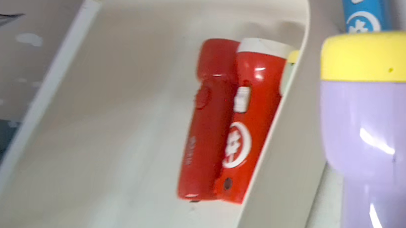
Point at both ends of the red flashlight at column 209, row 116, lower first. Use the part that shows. column 194, row 201 and column 223, row 38
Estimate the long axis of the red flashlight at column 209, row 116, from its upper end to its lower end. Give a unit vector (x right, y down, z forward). x=-0.14, y=0.98, z=-0.13
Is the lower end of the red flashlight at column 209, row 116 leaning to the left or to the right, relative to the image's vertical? Left.
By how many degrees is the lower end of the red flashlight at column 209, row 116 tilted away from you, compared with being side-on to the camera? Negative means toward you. -7
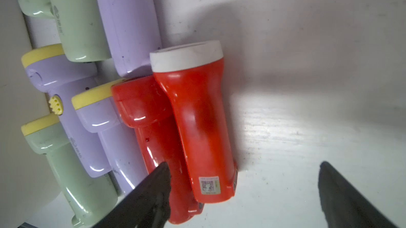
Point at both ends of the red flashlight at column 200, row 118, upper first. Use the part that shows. column 185, row 44 and column 218, row 203
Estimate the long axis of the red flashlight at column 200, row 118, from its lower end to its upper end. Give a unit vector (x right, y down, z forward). x=-0.21, y=-0.86, z=-0.46
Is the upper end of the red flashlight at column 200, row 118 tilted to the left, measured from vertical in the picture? Yes.
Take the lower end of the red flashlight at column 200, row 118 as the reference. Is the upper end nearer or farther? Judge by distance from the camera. Nearer.
